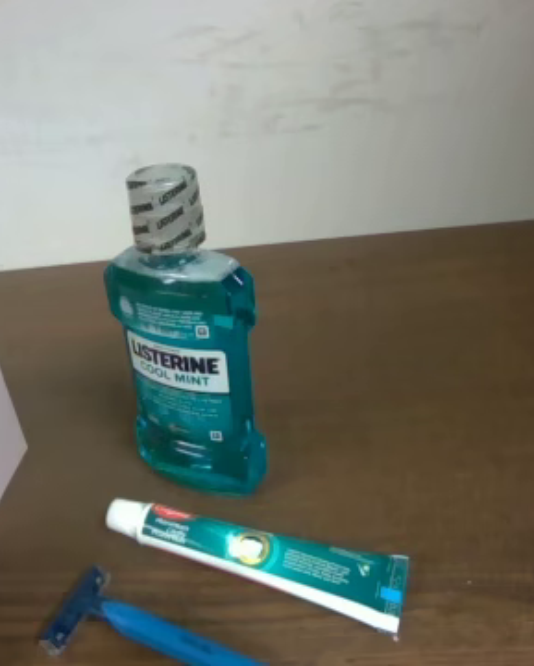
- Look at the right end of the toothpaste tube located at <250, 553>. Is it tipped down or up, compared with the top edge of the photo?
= down
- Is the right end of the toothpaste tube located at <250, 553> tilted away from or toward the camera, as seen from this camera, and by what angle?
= toward by 13°
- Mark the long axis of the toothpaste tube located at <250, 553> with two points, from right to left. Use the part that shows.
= <404, 598> and <107, 511>
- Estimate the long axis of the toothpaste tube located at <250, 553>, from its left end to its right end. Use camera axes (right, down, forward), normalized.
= (0.95, 0.15, -0.26)
